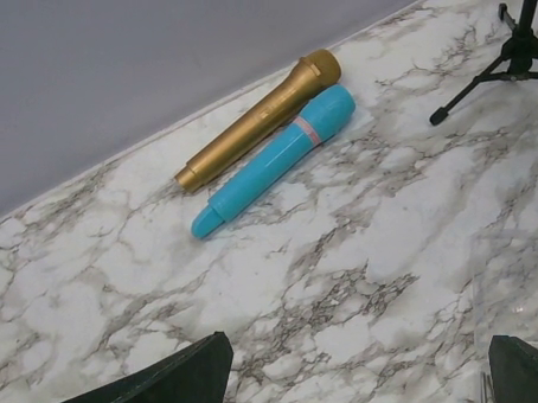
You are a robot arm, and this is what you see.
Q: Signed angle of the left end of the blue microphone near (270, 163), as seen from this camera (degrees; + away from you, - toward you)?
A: -6
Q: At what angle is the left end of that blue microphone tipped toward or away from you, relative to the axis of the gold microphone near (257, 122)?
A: 2 degrees toward.
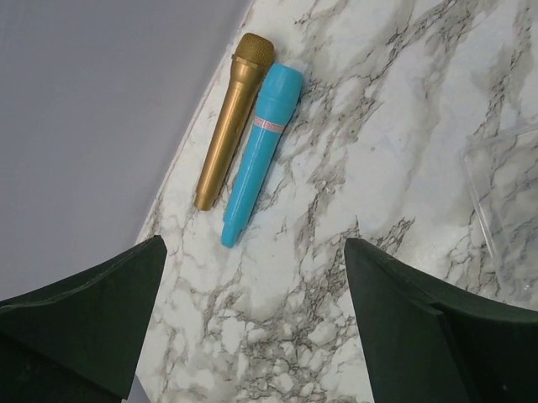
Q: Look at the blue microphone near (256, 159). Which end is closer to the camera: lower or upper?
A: Upper.
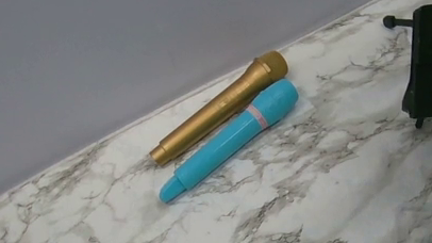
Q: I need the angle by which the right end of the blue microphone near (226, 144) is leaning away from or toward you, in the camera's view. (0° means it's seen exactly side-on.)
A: 6 degrees away.
